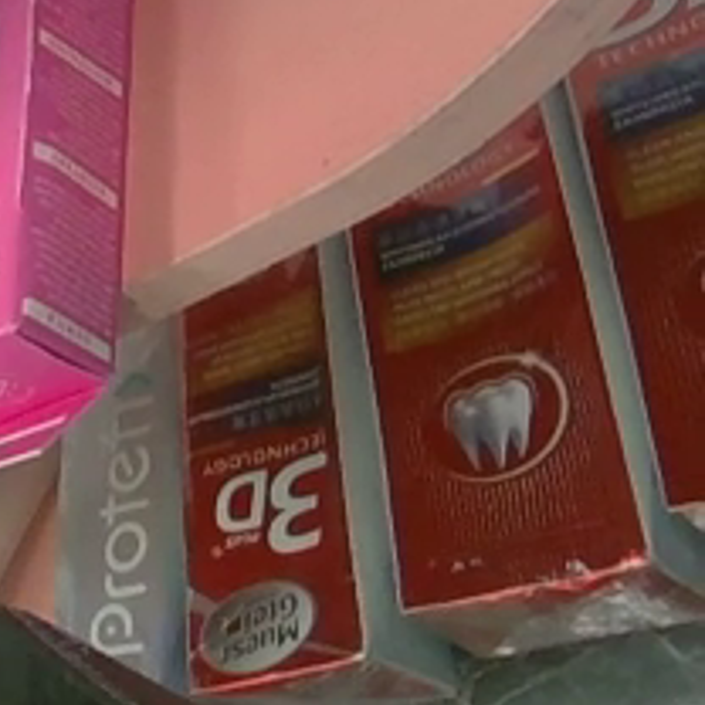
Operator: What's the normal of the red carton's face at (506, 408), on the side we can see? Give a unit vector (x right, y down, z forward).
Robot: x=-0.54, y=-0.37, z=-0.75
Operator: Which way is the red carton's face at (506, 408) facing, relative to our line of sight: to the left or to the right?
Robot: Left
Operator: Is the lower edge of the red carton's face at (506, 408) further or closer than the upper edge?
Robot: Closer
